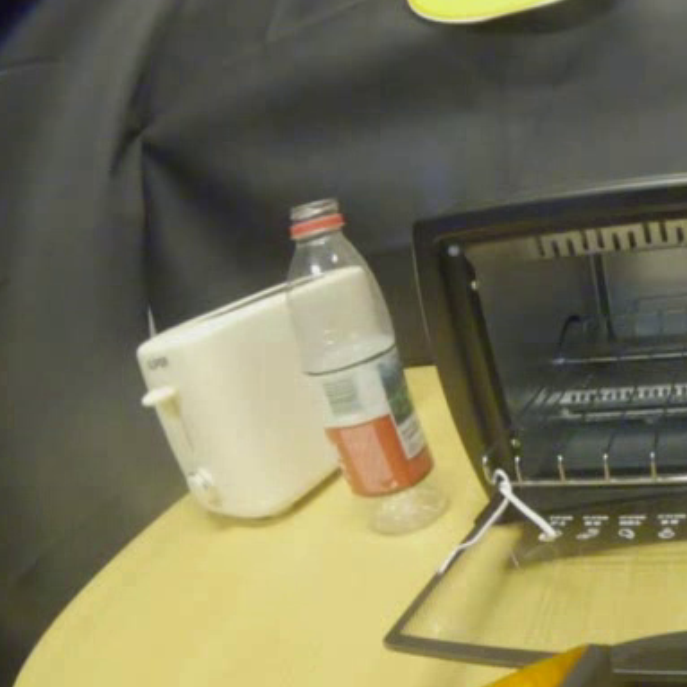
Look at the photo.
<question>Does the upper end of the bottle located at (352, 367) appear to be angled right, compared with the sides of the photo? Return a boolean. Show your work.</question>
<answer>Ends: upper (313, 201); lower (417, 528)
Result: False</answer>
